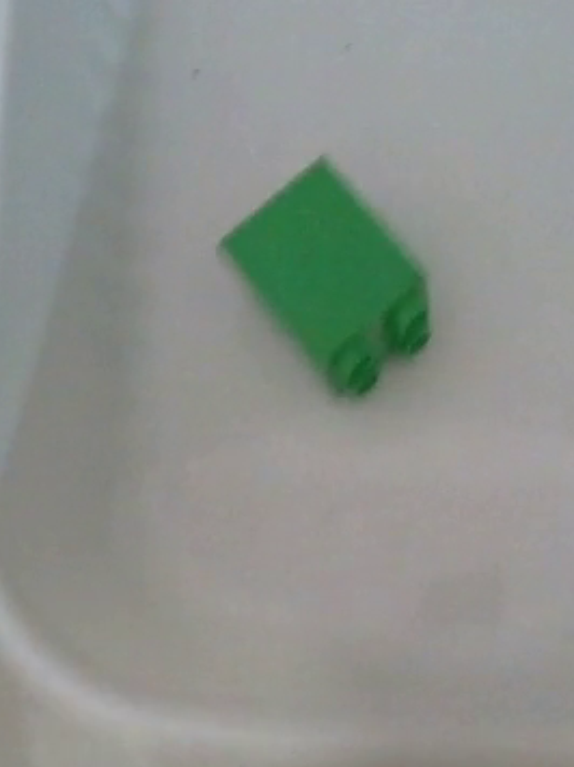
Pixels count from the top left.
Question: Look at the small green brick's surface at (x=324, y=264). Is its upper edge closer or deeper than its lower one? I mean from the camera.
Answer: deeper

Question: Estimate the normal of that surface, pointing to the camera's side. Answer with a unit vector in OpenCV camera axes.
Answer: x=-0.20, y=-0.25, z=-0.95

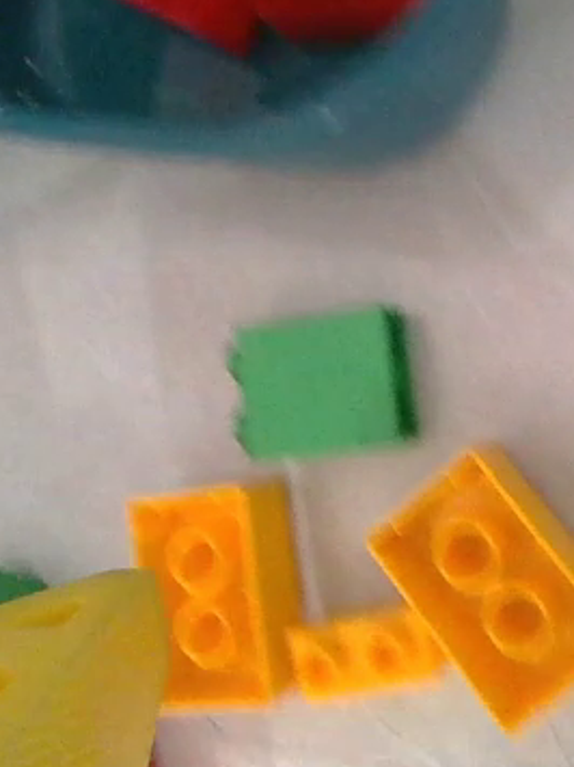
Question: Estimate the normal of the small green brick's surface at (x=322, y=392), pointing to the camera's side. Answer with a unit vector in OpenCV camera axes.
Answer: x=-0.45, y=0.01, z=-0.90

